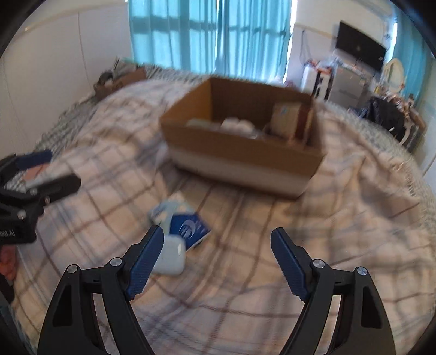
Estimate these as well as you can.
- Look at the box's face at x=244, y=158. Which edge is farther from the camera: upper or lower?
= Lower.
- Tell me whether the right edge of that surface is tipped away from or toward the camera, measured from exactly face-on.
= Toward.
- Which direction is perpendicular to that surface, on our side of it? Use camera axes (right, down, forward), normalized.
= x=-0.33, y=0.74, z=-0.59
